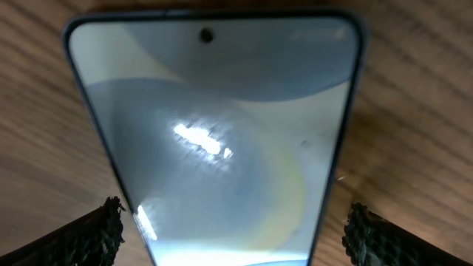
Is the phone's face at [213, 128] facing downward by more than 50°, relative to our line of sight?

No.

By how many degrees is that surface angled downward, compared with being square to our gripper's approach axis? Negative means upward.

5

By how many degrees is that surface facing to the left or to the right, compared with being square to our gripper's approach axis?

To the left by 2°.

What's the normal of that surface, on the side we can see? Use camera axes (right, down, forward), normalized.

(-0.04, 0.52, -0.85)

